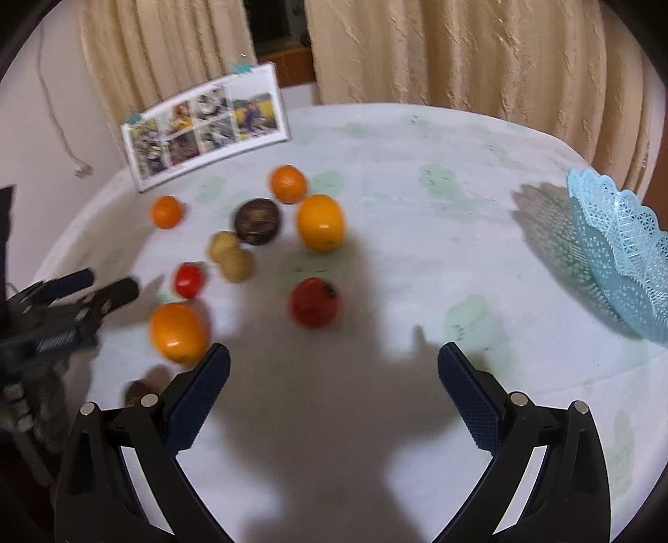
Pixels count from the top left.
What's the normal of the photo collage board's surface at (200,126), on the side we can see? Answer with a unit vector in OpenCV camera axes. [0.18, 0.49, -0.85]
